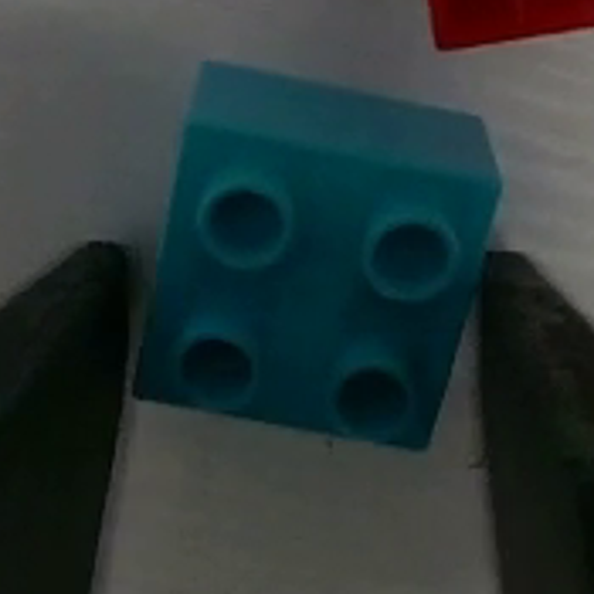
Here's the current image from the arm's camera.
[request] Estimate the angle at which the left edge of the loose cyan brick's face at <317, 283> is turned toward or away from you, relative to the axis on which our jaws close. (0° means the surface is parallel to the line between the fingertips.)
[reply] 1 degree away
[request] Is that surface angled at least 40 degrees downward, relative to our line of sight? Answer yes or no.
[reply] no
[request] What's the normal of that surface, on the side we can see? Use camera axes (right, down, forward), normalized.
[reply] [-0.06, 0.43, -0.90]
